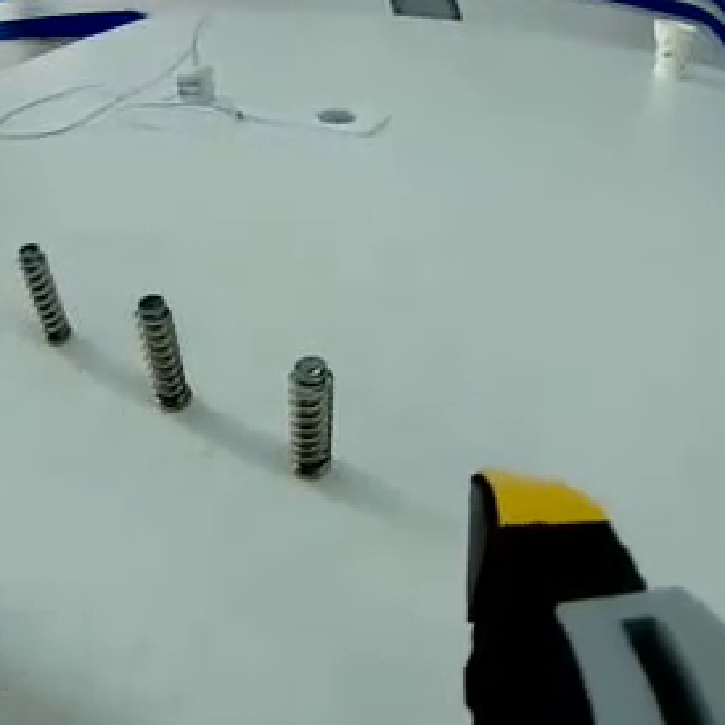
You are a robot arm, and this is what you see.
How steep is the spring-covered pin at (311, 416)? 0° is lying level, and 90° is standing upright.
89°

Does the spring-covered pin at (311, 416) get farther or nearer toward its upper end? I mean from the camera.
nearer

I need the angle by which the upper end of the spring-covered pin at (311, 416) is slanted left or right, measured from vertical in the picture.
right by 1°

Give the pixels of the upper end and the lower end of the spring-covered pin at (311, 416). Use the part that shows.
(312, 358) and (310, 474)

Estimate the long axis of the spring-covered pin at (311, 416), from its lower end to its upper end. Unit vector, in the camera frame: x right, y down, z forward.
[0.05, -0.72, -0.69]

